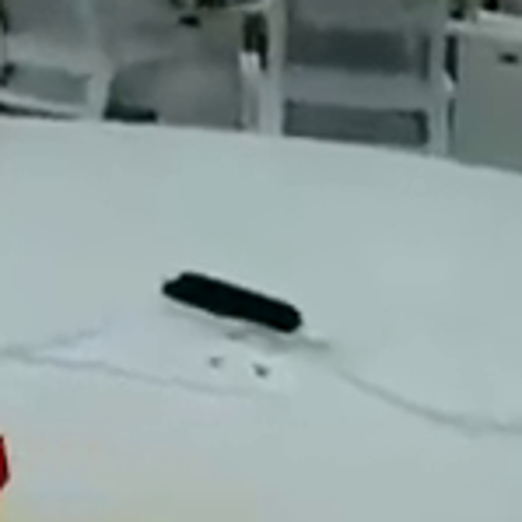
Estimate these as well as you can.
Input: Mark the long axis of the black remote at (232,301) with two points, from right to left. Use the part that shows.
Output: (300,323) and (164,281)
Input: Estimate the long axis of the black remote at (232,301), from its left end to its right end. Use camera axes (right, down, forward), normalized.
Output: [0.92, 0.24, -0.31]
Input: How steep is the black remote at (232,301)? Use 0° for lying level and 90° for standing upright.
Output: 0°
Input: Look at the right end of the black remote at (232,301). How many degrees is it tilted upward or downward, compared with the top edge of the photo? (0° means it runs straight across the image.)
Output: Down by 17°
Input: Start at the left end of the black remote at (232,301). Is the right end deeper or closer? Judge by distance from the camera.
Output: Closer
